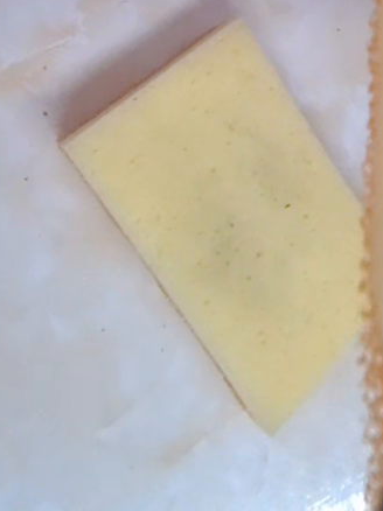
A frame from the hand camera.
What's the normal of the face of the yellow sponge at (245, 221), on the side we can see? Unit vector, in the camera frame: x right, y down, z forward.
(0.29, 0.09, -0.95)
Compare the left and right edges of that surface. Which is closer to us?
left
